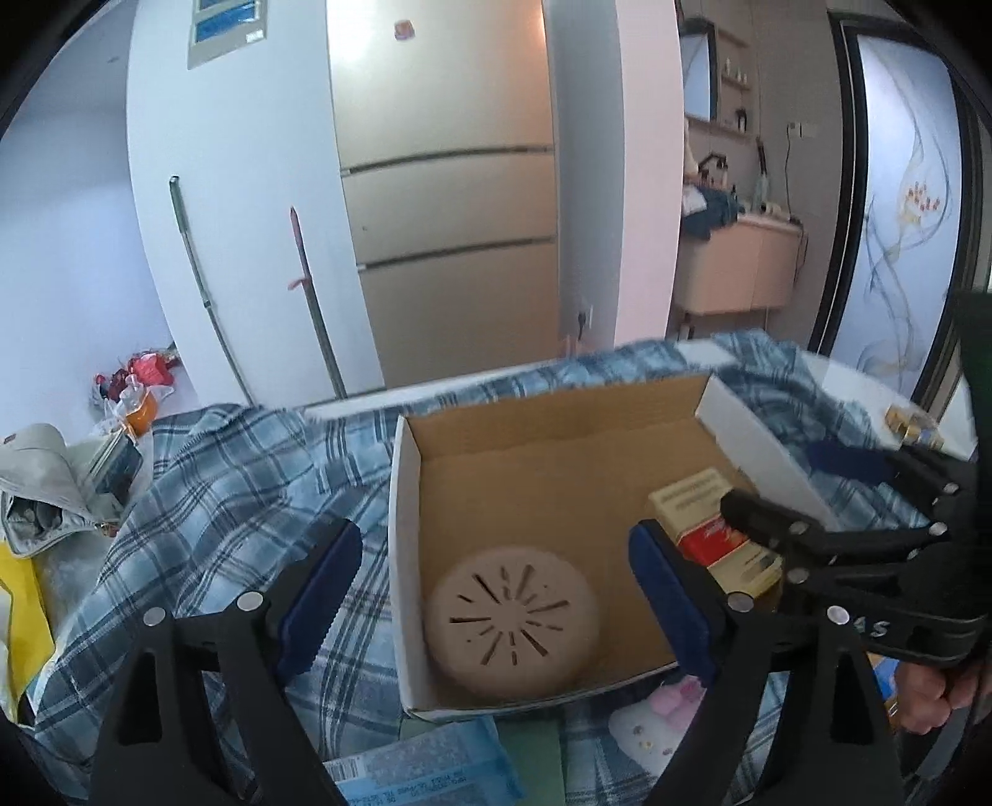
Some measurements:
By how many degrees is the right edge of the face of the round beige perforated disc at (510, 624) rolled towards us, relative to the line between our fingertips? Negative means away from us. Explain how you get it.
Normal (right, down, forward): [-0.04, -0.81, -0.59]
Line between the fingertips: [1.00, 0.01, 0.01]
Result: 3
